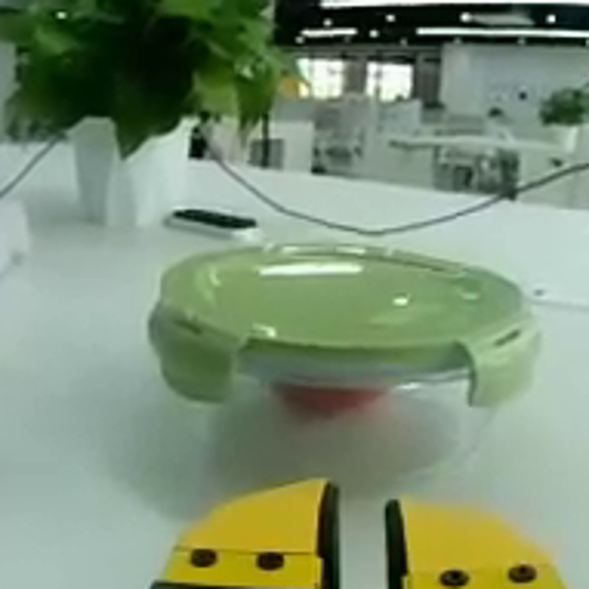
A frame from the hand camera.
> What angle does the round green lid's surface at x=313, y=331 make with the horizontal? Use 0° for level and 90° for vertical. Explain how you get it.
Normal (right, down, forward): [0.05, -0.95, -0.31]
Up: [0.04, -0.95, -0.30]
Result: 1 degree.
